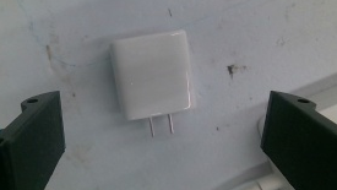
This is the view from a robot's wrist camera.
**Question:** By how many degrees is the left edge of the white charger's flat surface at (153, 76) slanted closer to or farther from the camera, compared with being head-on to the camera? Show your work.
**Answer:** Normal (right, down, forward): (0.13, 0.11, -0.99)
Result: 4° closer to the camera

